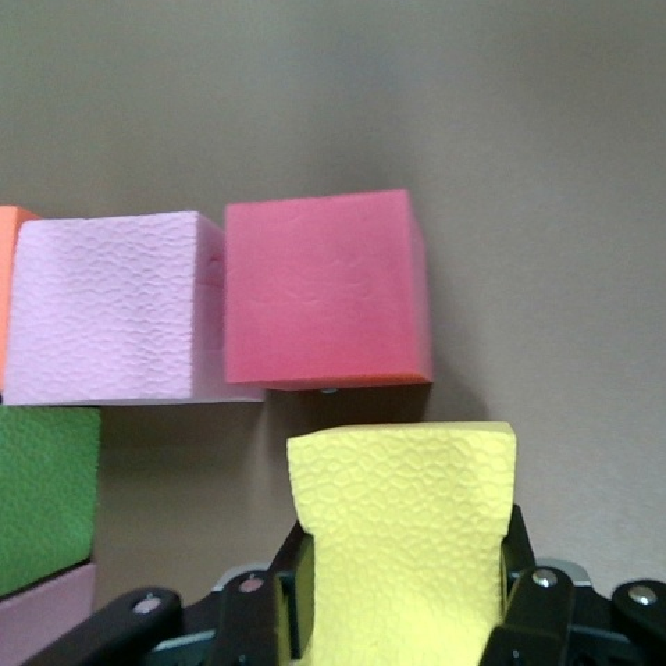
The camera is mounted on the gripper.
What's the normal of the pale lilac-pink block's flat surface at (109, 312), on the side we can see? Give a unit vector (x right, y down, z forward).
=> [-0.25, -0.14, -0.96]
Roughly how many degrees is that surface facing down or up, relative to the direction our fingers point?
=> Up by 15°.
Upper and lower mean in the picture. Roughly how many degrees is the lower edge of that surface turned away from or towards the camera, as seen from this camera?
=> Towards the camera by 12°.
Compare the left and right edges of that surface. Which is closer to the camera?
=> The right edge.
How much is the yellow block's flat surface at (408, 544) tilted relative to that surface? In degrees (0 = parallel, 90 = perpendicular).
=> 4°.
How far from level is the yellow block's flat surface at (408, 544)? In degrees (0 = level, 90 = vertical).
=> 5°.
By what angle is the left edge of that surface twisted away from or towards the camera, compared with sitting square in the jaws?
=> Away from the camera by 2°.
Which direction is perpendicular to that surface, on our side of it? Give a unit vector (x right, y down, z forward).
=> [-0.24, -0.07, -0.97]
